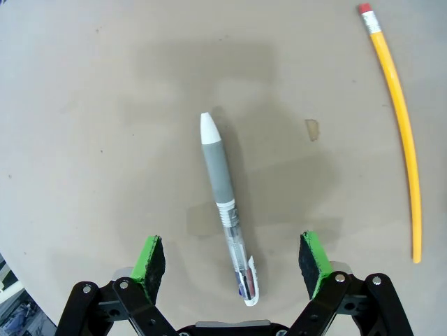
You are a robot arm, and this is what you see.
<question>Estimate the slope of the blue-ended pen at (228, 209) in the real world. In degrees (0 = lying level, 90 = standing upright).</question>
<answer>2°</answer>
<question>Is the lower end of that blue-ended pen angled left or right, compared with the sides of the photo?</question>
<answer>right</answer>
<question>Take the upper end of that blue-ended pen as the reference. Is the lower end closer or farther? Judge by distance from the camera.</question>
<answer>farther</answer>
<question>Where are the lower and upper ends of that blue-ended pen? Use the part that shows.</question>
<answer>(253, 305) and (203, 113)</answer>
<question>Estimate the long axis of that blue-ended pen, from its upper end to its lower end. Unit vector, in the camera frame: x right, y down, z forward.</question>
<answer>x=0.23, y=0.92, z=0.33</answer>
